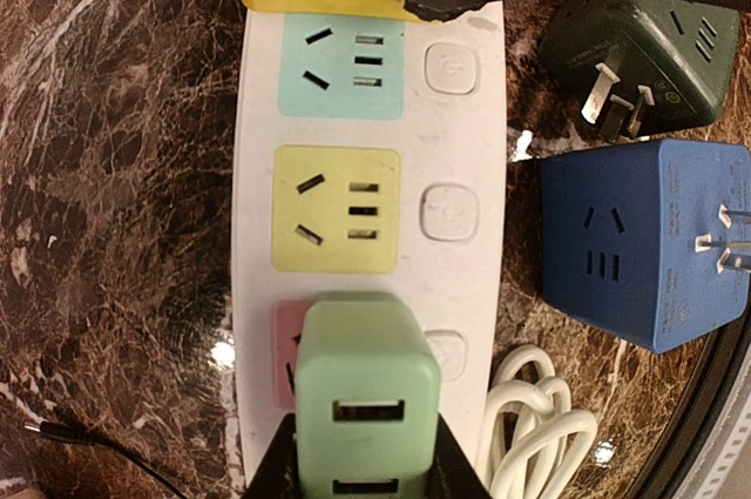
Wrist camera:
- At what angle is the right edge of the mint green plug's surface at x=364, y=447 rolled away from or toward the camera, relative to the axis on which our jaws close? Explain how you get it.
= Normal (right, down, forward): (0.08, 0.11, -0.99)
Line between the fingertips: (1.00, -0.02, 0.01)
Result: Away by 4 degrees
